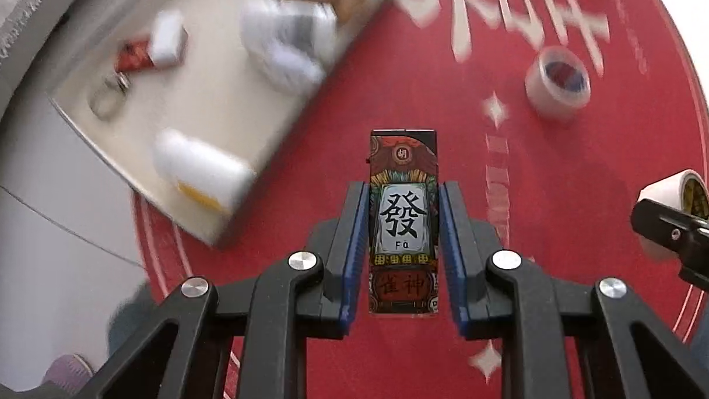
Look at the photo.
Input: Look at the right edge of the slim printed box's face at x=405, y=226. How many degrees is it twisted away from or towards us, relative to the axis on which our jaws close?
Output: towards us by 2°
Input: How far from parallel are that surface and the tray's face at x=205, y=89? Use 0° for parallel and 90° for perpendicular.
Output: 15°
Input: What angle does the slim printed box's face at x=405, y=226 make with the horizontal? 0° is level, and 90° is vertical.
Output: 15°
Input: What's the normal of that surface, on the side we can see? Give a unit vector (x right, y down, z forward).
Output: [-0.15, -0.12, -0.98]
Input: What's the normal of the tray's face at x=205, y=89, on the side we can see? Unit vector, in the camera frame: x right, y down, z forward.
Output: [0.04, -0.29, -0.96]
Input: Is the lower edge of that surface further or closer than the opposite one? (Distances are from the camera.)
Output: closer
